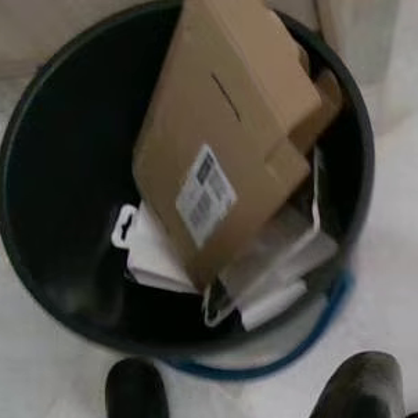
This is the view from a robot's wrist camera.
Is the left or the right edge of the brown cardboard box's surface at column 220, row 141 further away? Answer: left
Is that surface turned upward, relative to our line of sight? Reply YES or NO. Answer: NO
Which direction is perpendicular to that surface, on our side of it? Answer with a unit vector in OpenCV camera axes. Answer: x=-0.69, y=0.47, z=-0.55
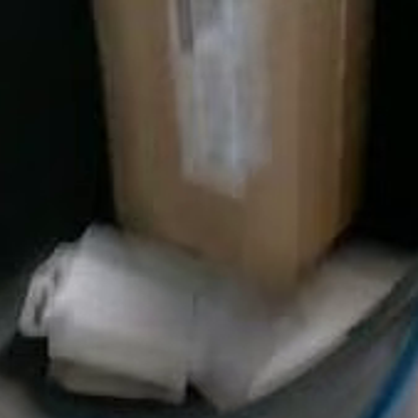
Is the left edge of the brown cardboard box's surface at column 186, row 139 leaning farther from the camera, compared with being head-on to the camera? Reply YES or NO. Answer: YES
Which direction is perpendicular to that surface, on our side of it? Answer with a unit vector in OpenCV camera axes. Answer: x=-0.69, y=0.37, z=-0.62
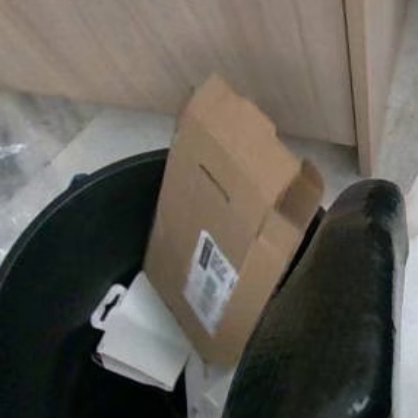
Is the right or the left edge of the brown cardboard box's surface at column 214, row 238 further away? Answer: left
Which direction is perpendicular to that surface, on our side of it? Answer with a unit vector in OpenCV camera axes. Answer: x=-0.80, y=0.38, z=-0.47
